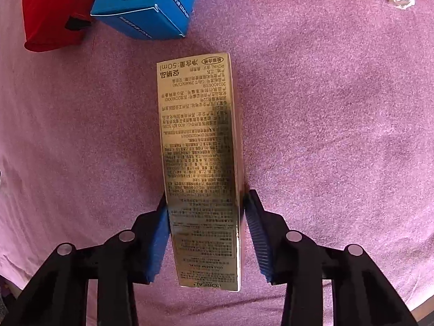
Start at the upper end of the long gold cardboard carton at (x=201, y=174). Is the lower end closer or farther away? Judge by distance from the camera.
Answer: Farther away.
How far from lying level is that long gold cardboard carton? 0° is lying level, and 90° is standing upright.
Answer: 2 degrees.
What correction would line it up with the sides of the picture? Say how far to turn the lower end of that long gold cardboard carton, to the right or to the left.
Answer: Turn it 4 degrees left.
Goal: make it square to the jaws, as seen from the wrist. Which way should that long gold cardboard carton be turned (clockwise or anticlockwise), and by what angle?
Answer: Turn it 3 degrees clockwise.
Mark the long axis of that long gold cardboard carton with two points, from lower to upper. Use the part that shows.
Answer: (x=210, y=294) and (x=195, y=53)
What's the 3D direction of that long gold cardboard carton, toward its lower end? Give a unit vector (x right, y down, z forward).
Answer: [0.05, 0.99, 0.15]
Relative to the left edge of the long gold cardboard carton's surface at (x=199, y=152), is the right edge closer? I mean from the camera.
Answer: Yes.
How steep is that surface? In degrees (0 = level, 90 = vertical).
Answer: 2 degrees.
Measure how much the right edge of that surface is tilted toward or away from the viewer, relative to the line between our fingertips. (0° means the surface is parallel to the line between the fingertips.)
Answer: 13 degrees toward.
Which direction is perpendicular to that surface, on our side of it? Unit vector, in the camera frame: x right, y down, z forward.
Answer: [-0.19, 0.17, -0.97]
